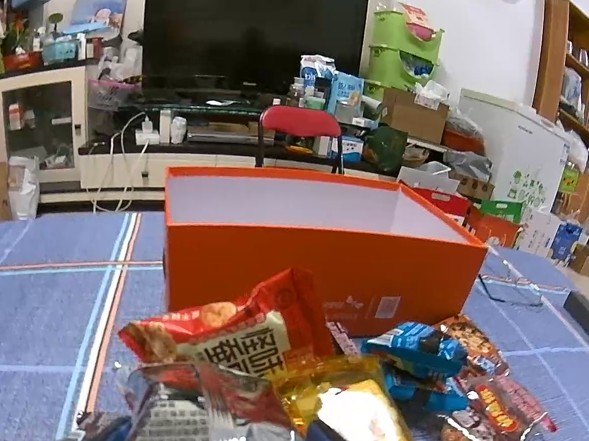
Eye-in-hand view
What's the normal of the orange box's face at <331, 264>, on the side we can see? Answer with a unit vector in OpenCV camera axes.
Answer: (0.28, 0.39, -0.88)
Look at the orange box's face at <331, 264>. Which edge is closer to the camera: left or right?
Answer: left
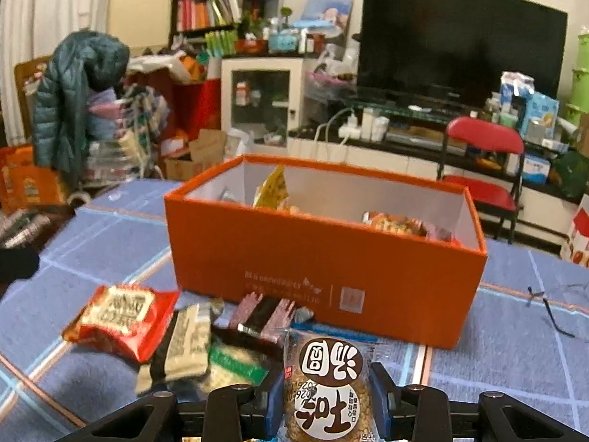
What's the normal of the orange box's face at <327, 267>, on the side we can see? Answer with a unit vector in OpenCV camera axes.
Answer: (-0.33, 0.40, -0.86)
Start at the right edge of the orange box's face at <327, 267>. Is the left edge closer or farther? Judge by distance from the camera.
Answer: farther
